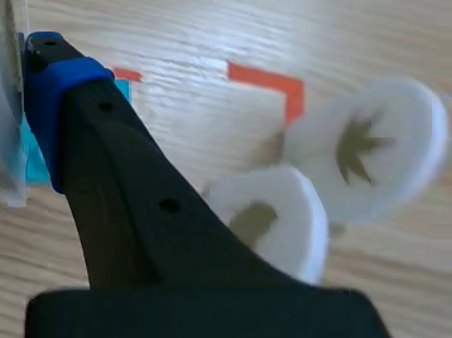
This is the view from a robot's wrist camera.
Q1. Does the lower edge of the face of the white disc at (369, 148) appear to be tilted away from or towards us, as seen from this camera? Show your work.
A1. Normal (right, down, forward): x=-0.84, y=-0.27, z=-0.46
Result: towards

